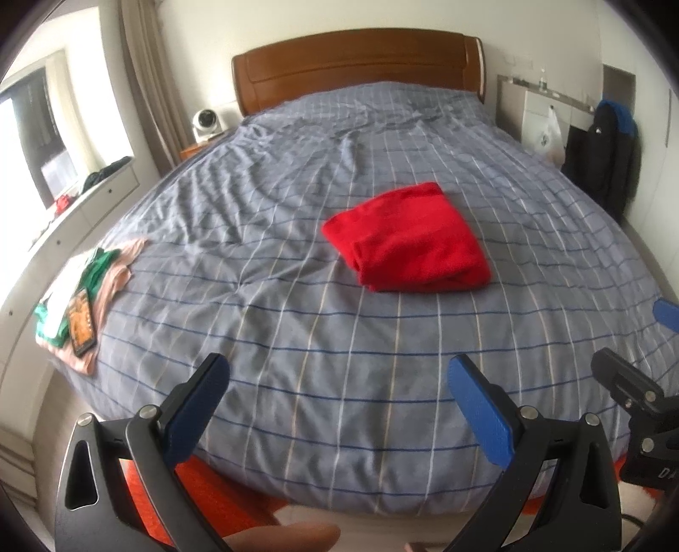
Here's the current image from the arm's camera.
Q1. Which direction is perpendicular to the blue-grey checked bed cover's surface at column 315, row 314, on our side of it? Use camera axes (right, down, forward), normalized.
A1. [-0.11, -0.69, -0.71]

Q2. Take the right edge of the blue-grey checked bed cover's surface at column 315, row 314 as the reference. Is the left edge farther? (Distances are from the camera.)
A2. yes

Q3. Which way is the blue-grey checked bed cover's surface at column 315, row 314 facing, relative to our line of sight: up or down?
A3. up

